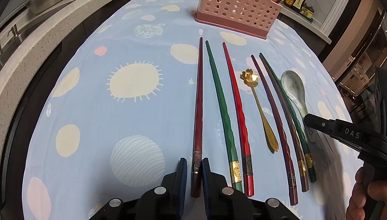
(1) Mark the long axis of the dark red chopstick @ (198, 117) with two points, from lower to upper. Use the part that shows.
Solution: (195, 198) and (201, 37)
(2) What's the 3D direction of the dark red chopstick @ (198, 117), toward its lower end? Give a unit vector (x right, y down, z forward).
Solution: x=-0.05, y=0.83, z=-0.56
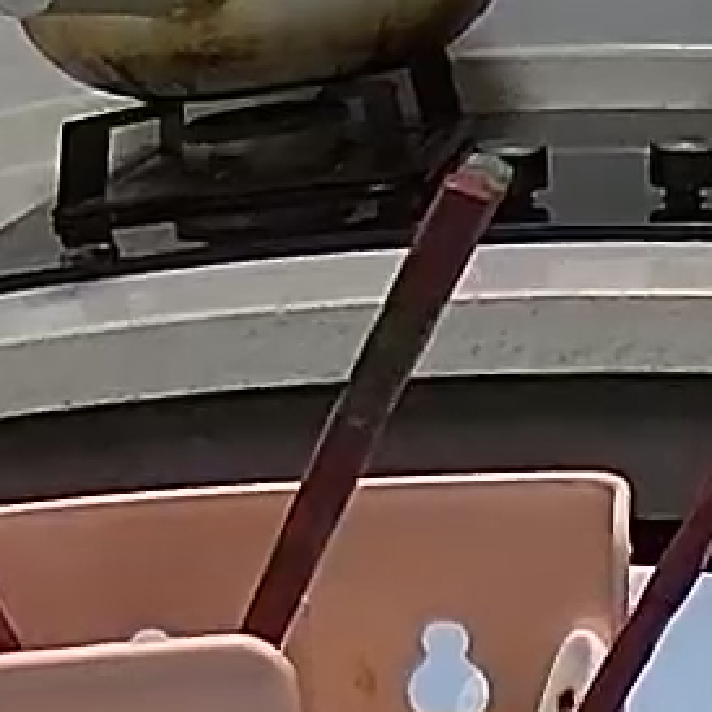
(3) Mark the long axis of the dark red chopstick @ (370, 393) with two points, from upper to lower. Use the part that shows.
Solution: (491, 154) and (259, 639)
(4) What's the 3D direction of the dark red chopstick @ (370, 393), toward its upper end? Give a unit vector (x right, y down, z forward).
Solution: x=0.37, y=-0.85, z=-0.38
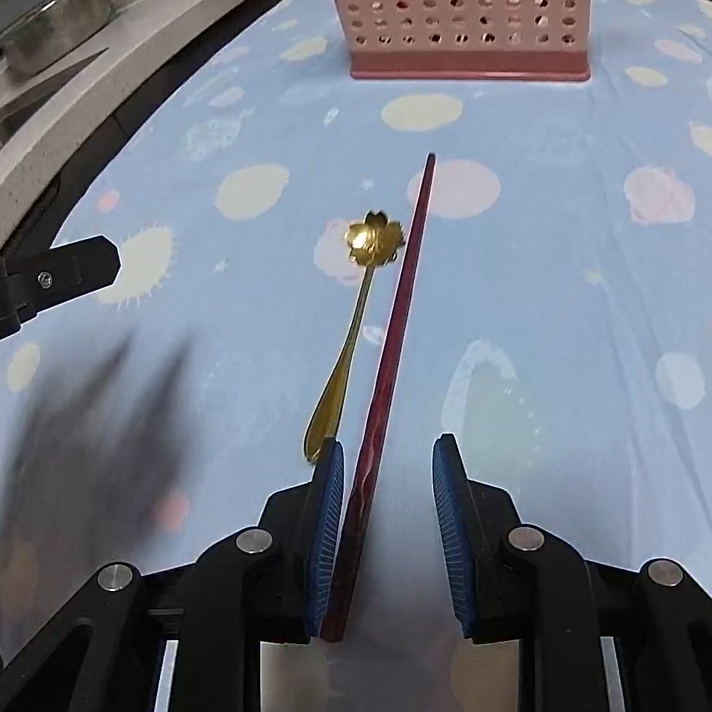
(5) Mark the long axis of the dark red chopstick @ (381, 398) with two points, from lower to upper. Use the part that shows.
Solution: (330, 641) and (432, 153)
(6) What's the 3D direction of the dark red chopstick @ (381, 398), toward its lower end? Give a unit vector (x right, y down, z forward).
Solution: x=-0.22, y=0.87, z=-0.45
